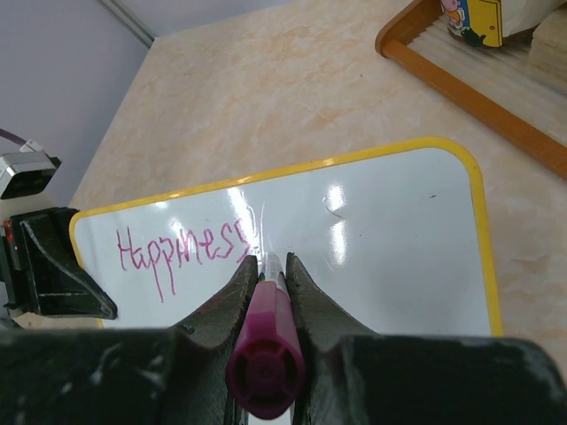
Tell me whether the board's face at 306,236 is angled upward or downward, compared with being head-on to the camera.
downward
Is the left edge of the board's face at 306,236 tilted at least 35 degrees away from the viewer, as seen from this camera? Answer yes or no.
no
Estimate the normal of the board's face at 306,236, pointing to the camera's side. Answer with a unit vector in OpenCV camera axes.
[-0.45, 0.19, -0.87]
